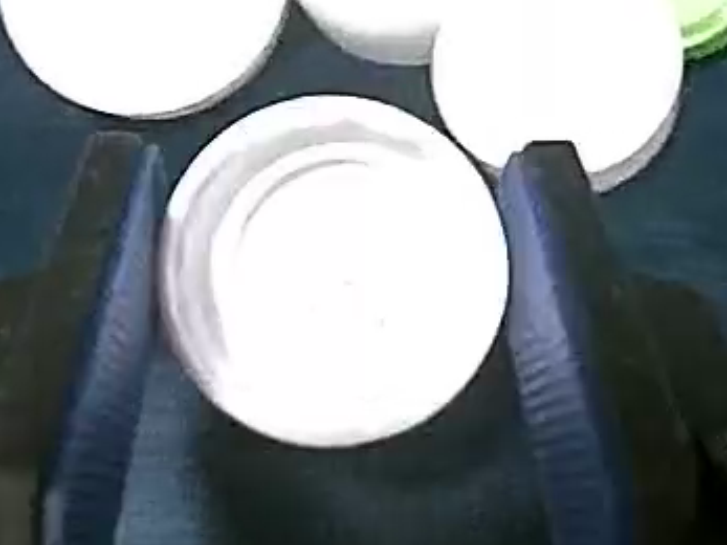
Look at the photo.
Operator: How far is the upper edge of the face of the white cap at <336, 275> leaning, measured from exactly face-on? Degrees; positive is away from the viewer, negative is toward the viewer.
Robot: 7
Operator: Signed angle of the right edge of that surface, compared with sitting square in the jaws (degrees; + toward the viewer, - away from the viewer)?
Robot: 6
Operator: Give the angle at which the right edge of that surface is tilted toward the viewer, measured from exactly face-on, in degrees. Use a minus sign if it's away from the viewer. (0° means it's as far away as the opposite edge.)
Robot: 4
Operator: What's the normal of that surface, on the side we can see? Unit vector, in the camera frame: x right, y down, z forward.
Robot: (-0.05, -0.13, -0.99)
